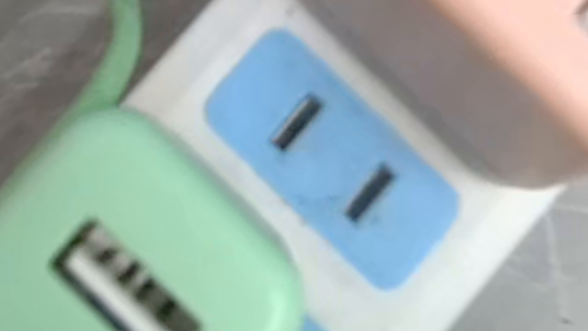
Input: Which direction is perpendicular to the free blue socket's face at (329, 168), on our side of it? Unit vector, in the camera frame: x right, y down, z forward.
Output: x=-0.03, y=-0.06, z=-1.00
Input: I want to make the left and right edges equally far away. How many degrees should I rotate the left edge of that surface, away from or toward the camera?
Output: 0°
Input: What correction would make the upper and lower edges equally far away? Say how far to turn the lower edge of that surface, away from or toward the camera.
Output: Turn it away from the camera by 4°
